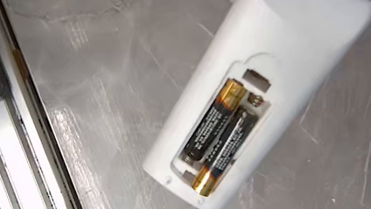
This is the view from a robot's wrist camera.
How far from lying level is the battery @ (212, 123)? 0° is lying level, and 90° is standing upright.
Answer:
28°.
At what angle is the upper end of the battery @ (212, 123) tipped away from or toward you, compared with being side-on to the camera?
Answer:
Toward by 25°.
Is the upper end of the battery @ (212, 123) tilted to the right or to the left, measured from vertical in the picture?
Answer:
Right.
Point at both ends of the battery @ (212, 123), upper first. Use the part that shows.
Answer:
(239, 82) and (186, 162)
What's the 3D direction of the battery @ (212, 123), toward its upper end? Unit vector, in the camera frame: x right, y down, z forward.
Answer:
[0.49, -0.77, -0.42]
